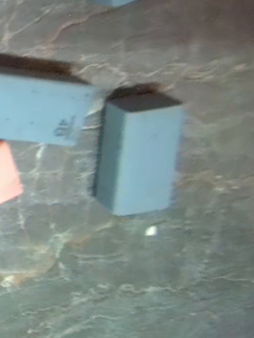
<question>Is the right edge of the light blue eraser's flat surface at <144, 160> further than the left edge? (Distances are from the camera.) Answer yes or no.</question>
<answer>yes</answer>
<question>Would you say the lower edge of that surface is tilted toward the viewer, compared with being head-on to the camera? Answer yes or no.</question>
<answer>no</answer>
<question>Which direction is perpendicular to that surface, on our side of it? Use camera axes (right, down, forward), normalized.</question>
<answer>x=0.69, y=0.48, z=-0.54</answer>
